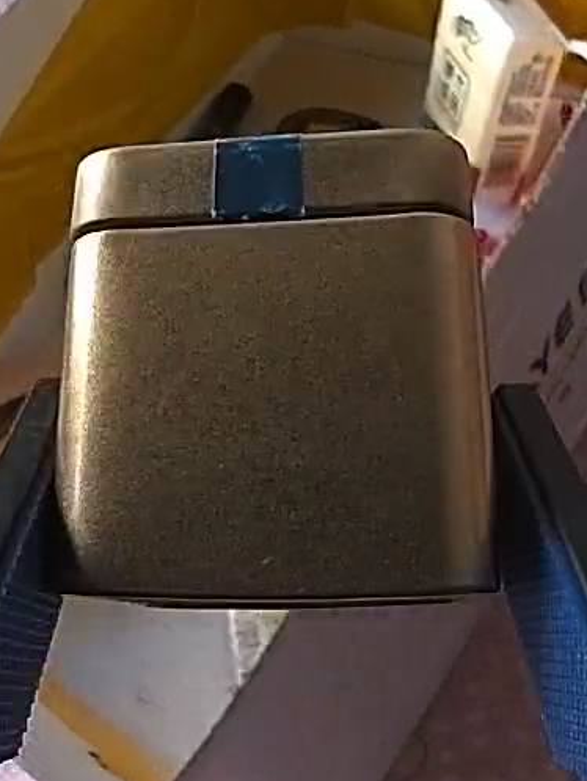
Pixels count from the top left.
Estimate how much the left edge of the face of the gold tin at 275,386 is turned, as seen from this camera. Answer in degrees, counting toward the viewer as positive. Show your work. Normal (right, down, forward): [-0.11, -0.16, -0.98]
Result: -8
